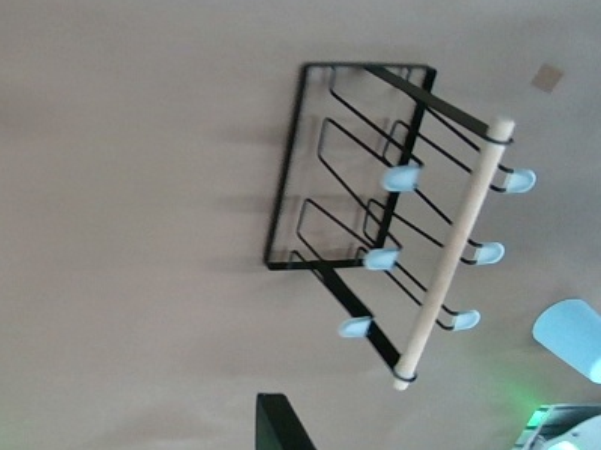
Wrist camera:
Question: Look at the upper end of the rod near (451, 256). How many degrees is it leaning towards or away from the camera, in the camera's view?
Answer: 33° towards.

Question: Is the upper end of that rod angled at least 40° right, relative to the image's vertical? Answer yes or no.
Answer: No.

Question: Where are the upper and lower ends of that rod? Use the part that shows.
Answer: (506, 118) and (397, 389)

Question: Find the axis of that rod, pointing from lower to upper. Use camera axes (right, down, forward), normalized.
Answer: (0.19, -0.83, -0.53)

